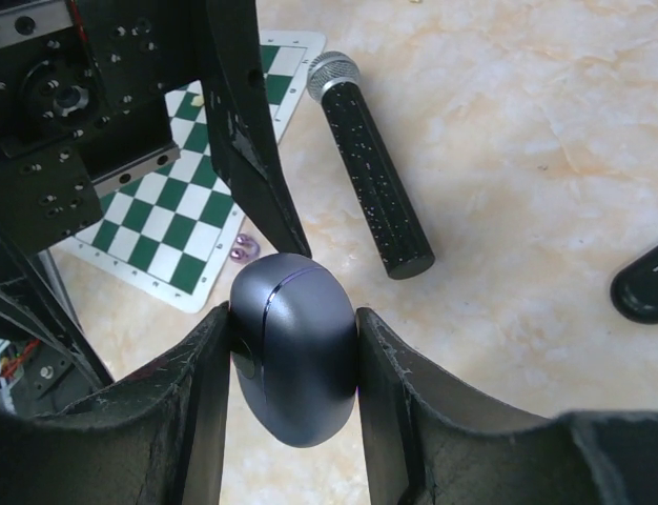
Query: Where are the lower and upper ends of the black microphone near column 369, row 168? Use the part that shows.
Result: column 414, row 275 and column 321, row 54
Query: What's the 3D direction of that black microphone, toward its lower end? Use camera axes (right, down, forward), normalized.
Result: x=0.30, y=0.87, z=-0.40
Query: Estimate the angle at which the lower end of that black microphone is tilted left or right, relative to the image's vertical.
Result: right by 23°
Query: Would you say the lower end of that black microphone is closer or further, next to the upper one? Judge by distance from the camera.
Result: closer
